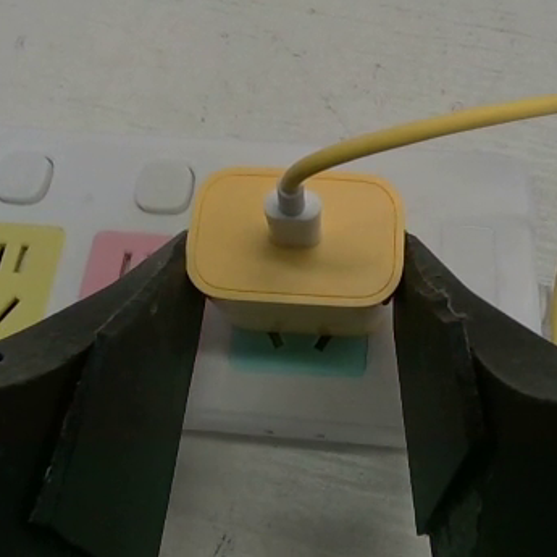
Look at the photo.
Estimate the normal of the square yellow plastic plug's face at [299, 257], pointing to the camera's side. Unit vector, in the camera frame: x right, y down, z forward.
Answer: x=-0.05, y=-0.29, z=-0.96
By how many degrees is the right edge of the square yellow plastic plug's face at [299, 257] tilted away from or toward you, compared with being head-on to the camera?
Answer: Toward me by 1 degree.
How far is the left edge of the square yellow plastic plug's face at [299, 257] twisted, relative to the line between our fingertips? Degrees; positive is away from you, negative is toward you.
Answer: -1
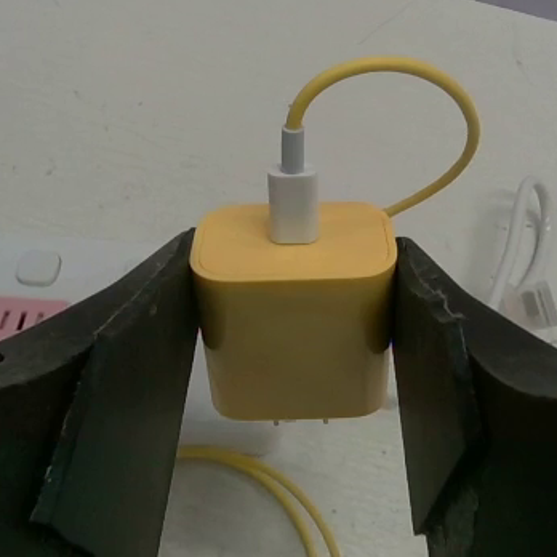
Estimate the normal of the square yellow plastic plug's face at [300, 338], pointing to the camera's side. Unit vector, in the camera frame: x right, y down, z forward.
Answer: x=-0.04, y=0.64, z=-0.77
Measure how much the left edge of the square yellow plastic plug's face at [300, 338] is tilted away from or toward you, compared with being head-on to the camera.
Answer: Away from me by 1 degree.
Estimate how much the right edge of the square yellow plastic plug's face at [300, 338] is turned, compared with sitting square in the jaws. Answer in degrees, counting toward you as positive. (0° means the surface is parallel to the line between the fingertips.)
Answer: -1
